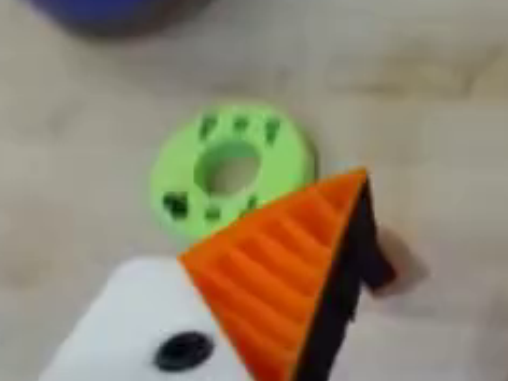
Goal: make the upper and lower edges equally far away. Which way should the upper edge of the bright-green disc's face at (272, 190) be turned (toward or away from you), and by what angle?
Turn it 26 degrees toward me
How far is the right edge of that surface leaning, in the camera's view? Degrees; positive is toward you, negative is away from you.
21
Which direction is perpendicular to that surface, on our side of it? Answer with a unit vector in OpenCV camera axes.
[-0.35, -0.41, -0.84]
